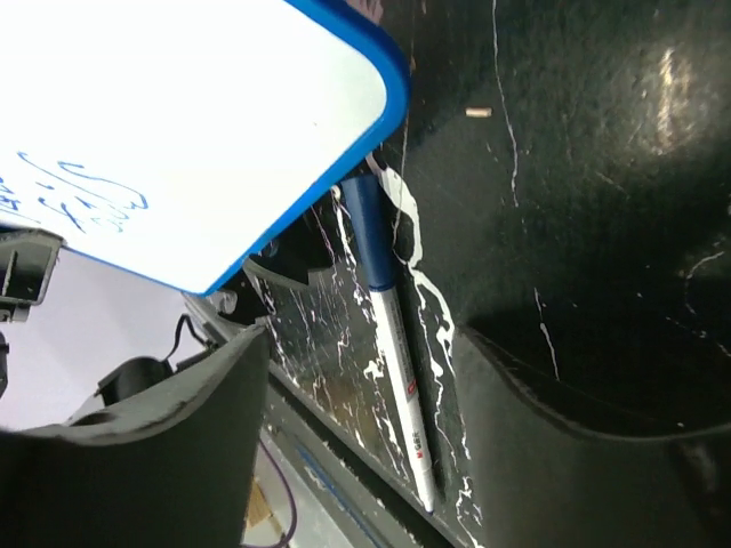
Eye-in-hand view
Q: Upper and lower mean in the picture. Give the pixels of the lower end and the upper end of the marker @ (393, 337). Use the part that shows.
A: (431, 512) and (357, 176)
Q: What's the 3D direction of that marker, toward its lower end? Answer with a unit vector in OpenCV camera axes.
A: x=0.21, y=0.91, z=0.36
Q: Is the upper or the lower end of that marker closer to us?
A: upper
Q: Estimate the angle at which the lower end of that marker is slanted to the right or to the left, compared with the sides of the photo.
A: right by 12°
